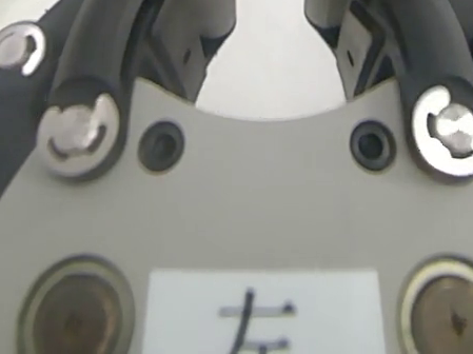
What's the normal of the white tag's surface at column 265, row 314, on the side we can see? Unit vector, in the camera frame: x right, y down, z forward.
x=-0.06, y=-0.05, z=-1.00
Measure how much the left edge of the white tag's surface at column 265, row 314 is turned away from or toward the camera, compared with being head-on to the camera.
1° away from the camera
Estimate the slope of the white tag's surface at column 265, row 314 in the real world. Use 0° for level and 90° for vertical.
56°
